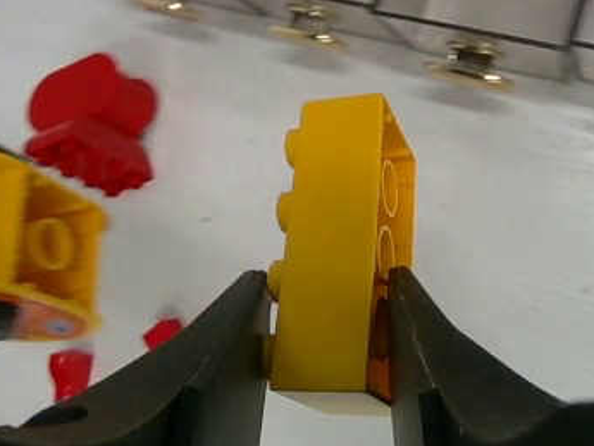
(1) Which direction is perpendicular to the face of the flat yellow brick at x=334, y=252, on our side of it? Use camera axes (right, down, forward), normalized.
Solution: x=-0.34, y=-0.39, z=-0.85
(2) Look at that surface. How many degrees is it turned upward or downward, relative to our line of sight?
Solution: up by 22°
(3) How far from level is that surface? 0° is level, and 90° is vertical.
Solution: 23°
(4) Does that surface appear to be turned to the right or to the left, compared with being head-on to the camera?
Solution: left
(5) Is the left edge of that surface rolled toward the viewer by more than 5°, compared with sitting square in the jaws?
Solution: no
